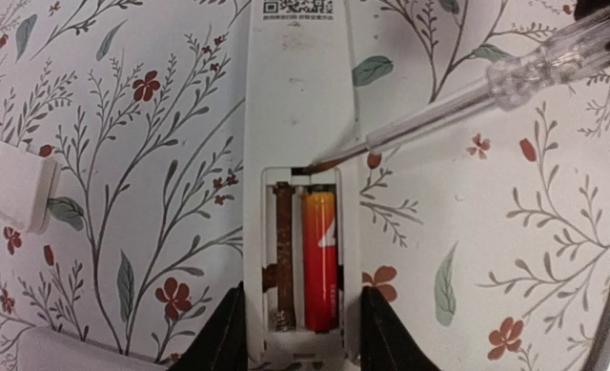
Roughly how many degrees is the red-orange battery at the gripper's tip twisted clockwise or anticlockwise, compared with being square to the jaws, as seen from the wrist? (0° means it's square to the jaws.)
2 degrees anticlockwise

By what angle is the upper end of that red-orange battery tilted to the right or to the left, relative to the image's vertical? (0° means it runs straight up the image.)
2 degrees left

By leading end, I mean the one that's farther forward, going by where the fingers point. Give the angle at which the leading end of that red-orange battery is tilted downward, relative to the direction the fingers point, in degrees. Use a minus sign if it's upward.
-52

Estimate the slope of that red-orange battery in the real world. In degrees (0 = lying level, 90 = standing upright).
3 degrees

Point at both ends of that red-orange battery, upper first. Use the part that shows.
(319, 191) and (323, 332)

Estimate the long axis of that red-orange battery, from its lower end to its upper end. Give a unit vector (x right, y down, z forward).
[-0.03, -1.00, 0.07]

